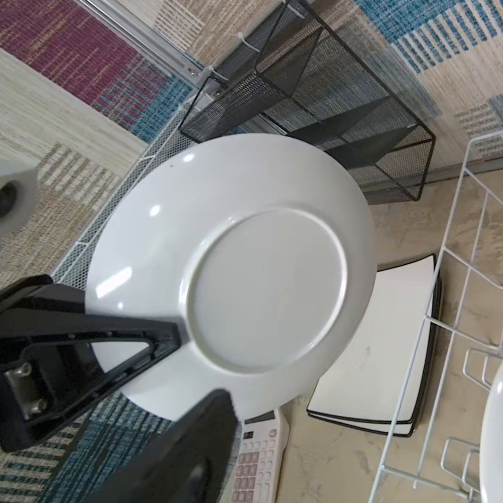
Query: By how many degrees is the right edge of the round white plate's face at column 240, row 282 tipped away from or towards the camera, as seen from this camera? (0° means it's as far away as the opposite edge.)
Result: 1° away
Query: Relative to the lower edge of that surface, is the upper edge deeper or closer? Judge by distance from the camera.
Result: closer
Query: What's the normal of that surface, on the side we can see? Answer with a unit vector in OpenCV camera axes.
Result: x=0.03, y=0.23, z=-0.97
